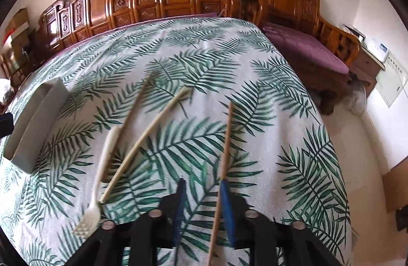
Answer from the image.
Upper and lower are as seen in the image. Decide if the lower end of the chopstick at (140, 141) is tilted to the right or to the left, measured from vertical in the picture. left
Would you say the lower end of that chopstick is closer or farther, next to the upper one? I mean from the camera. closer
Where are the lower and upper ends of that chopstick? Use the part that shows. (100, 202) and (187, 84)
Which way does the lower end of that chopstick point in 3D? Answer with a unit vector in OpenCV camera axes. (-0.43, 0.74, -0.52)
